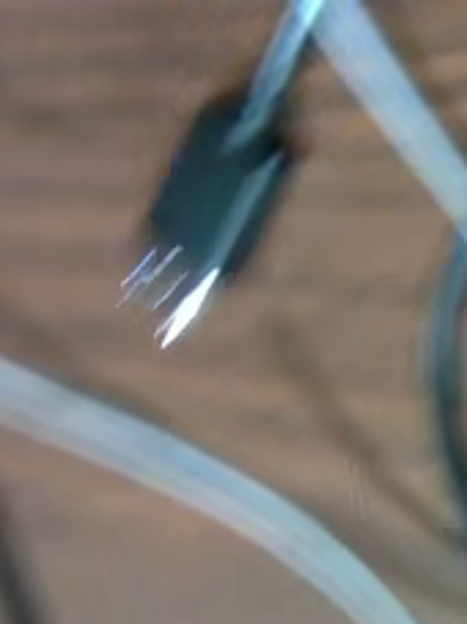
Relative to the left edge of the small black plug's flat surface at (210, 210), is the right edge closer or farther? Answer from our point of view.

closer

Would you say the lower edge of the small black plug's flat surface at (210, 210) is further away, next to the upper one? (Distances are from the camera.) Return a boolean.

true

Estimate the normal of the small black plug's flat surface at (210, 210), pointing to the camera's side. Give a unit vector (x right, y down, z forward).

(-0.69, 0.31, -0.65)

